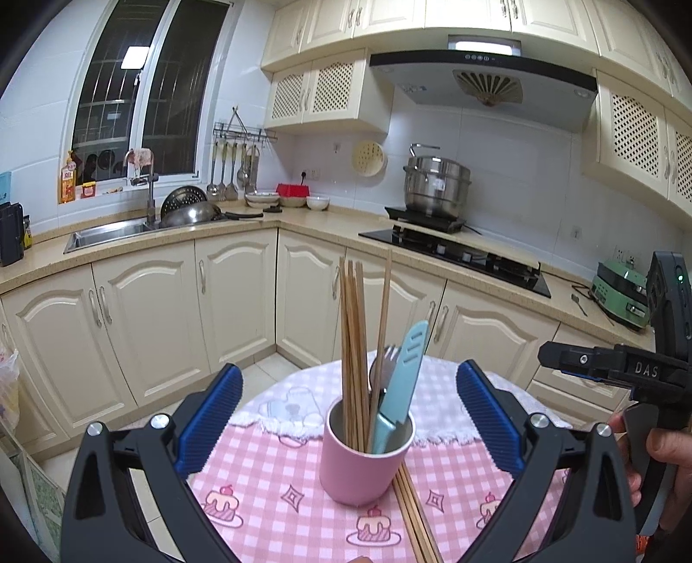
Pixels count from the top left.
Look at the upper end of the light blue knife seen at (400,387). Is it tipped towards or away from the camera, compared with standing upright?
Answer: away
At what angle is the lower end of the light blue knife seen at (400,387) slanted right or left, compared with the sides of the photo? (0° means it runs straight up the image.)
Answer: 19° left
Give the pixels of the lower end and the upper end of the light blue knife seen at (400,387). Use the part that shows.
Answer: (375,454) and (422,319)
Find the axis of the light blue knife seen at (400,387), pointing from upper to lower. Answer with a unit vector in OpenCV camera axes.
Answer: (-0.29, 0.96, -0.08)
